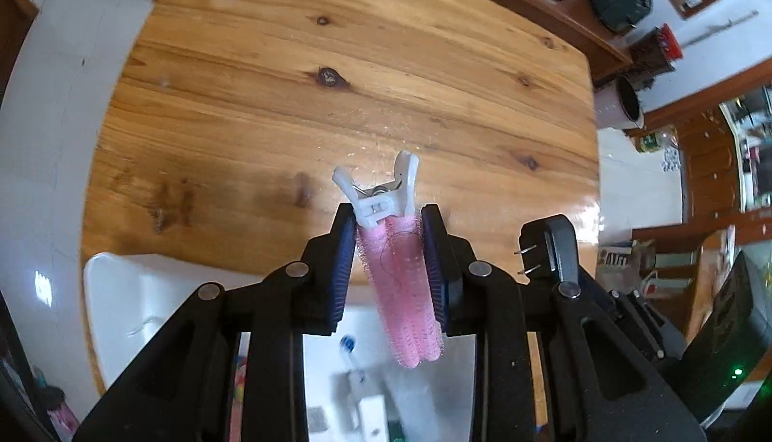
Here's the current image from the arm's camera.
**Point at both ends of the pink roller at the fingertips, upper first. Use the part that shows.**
(385,217) and (422,365)

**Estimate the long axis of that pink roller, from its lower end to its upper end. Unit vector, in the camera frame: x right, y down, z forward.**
(-0.21, -0.92, -0.34)

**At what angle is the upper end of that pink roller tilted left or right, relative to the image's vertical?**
left by 14 deg

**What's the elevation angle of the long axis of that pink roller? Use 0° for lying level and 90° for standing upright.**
14 deg

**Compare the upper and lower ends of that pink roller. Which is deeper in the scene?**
lower

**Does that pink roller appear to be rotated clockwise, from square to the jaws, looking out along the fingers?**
nope

